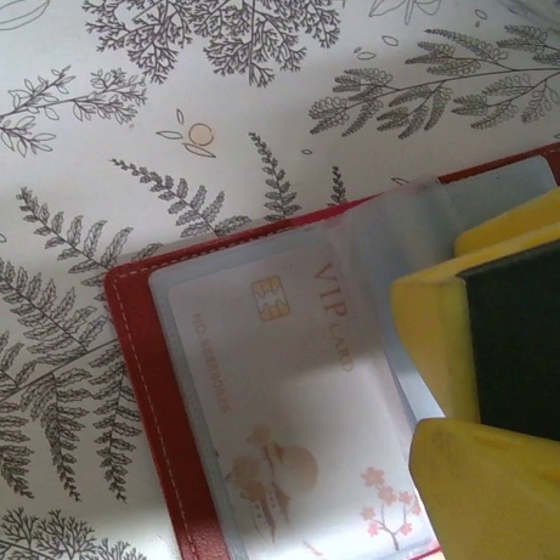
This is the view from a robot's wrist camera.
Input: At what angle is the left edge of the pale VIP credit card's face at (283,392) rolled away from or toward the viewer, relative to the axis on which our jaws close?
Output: toward the viewer by 6 degrees
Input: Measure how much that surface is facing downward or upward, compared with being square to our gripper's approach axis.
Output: upward by 34 degrees
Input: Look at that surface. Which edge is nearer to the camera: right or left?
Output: the left edge
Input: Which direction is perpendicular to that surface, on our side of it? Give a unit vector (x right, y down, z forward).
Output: [0.29, -0.12, -0.95]
